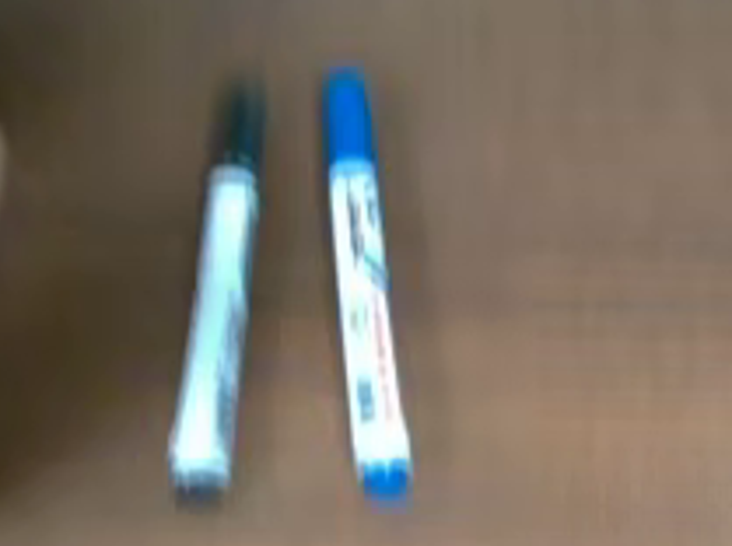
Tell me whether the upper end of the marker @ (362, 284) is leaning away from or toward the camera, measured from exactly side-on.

away from the camera

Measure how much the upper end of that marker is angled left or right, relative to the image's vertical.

5° left

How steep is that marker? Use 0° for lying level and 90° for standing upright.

1°

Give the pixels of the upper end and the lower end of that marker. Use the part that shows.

(342, 71) and (382, 503)

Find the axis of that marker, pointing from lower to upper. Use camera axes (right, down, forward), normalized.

[-0.09, -0.89, 0.44]

